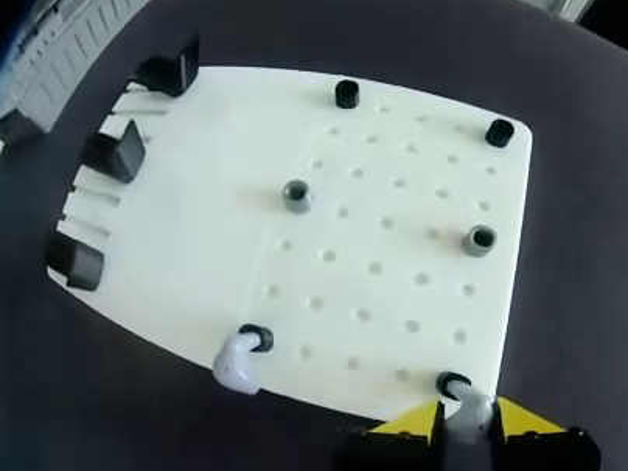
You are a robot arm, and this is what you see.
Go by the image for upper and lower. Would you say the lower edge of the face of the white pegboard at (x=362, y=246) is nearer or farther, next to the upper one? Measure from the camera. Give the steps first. Normal (right, down, forward): [-0.19, -0.33, -0.92]
Result: Nearer.
